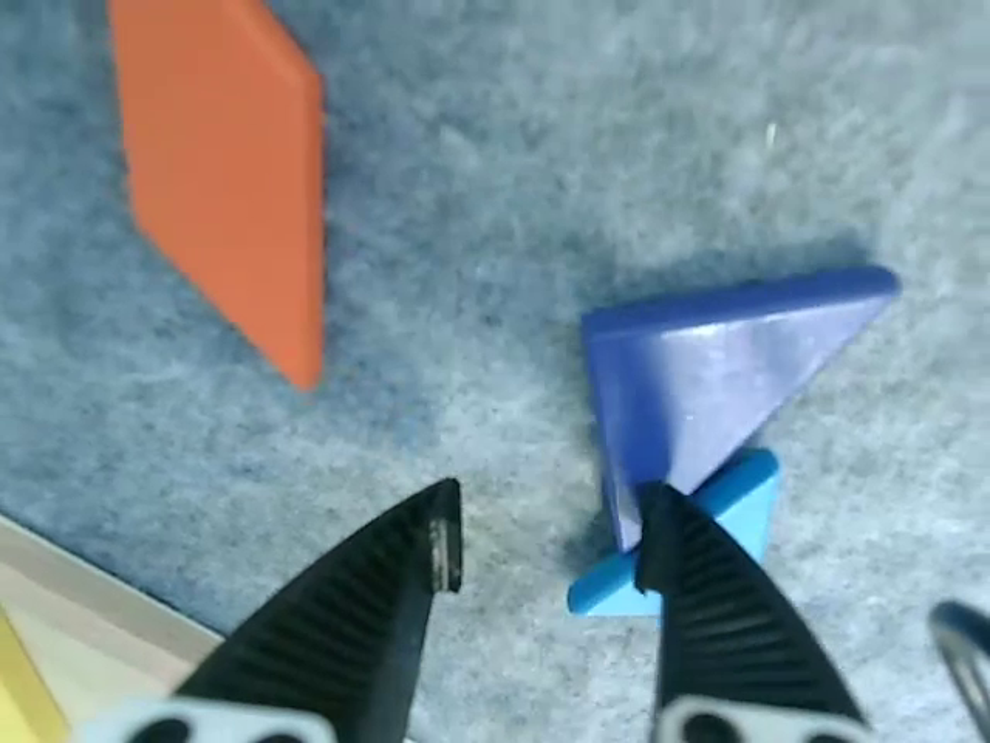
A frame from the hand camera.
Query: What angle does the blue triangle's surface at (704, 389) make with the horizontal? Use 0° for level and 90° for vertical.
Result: 3 deg
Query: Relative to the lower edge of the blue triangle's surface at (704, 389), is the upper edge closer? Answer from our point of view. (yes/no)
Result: yes
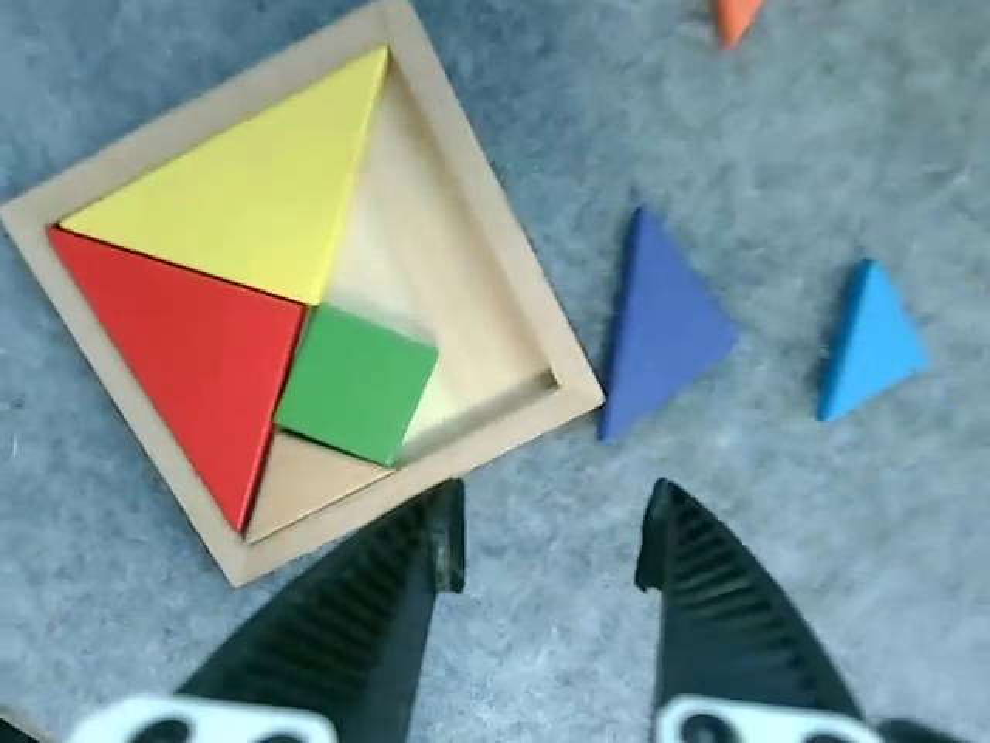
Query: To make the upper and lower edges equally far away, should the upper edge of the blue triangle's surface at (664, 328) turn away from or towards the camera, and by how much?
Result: turn it 6 deg away from the camera
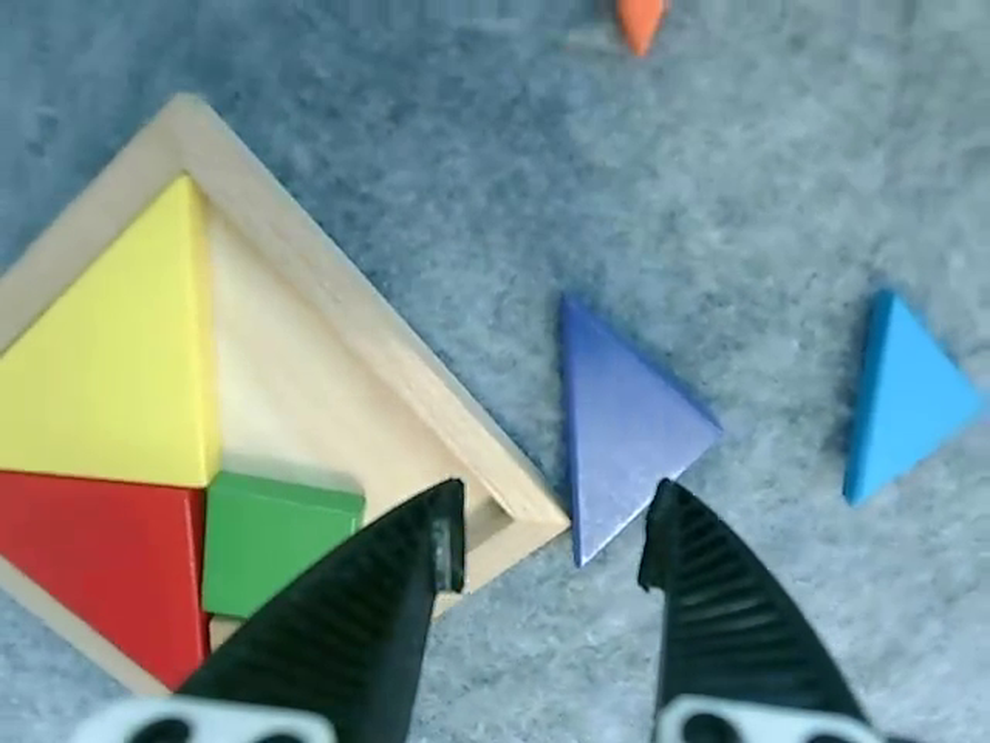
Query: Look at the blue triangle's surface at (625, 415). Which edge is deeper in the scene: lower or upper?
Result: lower
